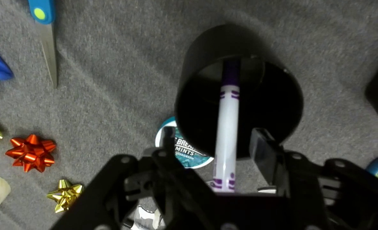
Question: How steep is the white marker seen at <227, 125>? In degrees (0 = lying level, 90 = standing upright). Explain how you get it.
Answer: Ends: upper <233, 59>; lower <222, 192>
Axis, lower to upper (right, down, forward): (0.11, -0.97, 0.21)
Up: (-0.07, 0.54, -0.84)
Result: 45°

